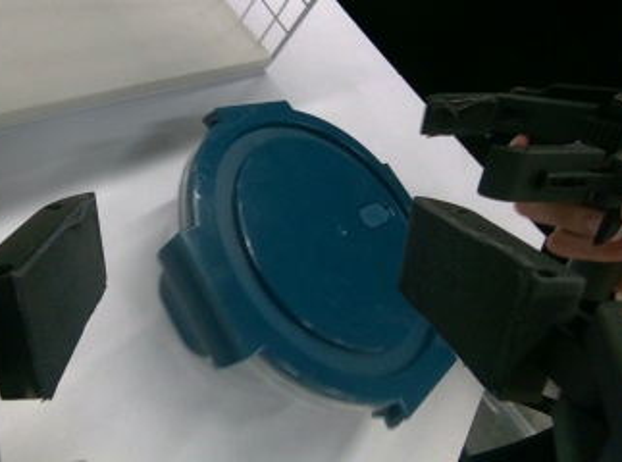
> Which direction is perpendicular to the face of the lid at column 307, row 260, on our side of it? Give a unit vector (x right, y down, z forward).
[0.59, -0.47, -0.65]
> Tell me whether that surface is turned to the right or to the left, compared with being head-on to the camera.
right
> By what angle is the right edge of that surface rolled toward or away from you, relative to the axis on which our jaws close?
away by 27°
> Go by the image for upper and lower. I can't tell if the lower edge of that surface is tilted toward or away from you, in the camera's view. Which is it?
toward
